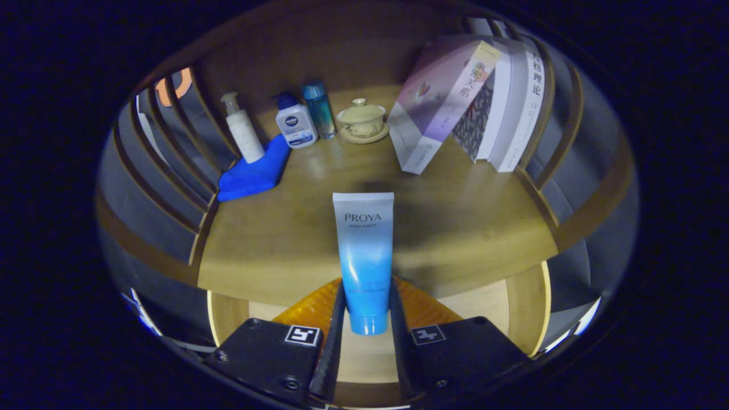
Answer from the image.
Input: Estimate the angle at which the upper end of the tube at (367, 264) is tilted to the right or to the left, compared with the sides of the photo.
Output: Left by 1°.
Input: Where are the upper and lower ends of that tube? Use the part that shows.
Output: (365, 192) and (368, 335)
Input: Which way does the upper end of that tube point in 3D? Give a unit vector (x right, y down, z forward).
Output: [-0.01, -1.00, -0.04]
